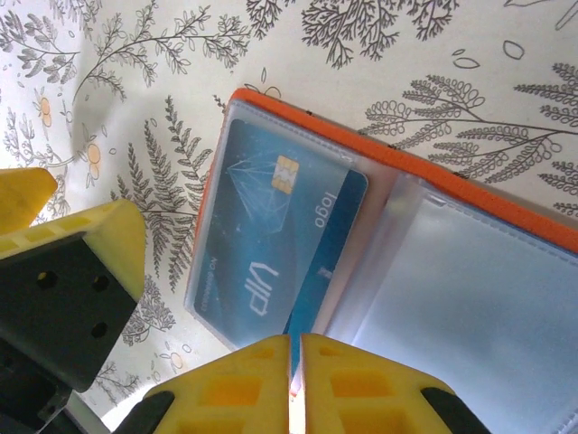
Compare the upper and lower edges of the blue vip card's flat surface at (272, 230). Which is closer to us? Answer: The upper edge.
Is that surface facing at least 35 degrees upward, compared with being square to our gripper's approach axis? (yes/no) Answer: No.
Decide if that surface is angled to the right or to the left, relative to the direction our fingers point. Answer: To the left.
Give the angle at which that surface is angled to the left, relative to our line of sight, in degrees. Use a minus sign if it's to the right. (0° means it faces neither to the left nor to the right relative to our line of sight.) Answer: 37
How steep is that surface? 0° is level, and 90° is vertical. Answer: 2 degrees.
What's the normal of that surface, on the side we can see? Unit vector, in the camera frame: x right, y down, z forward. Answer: (-0.55, 0.15, -0.82)
